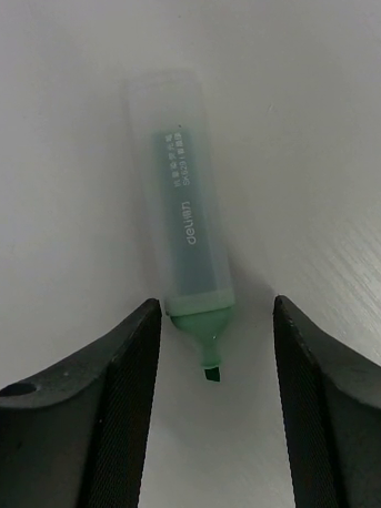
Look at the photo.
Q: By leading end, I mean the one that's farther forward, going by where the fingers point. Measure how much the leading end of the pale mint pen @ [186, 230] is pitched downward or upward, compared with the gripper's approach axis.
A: 38 deg up.
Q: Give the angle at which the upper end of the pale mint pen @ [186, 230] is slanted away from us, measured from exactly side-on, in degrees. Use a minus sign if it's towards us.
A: 6
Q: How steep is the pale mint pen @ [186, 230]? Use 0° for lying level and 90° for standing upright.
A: 4 deg.
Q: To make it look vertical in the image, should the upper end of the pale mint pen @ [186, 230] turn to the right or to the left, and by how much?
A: Turn it 11 deg right.
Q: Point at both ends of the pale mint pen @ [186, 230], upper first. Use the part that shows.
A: [156, 72] and [214, 381]
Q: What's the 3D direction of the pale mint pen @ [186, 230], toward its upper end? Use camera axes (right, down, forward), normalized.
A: x=-0.18, y=-0.98, z=0.04
